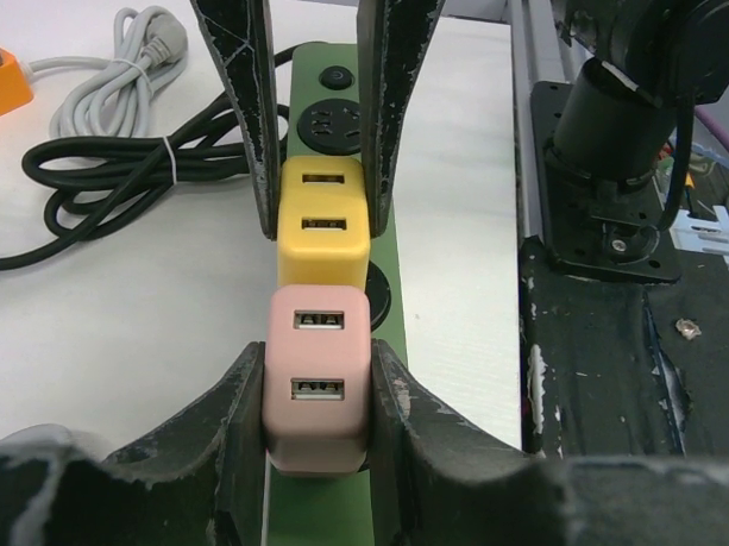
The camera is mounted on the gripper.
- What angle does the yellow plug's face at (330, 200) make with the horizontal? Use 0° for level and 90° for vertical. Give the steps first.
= Normal (right, down, forward): [0.10, -0.54, -0.83]
Up: [0.08, -0.66, -0.75]
Result: 8°
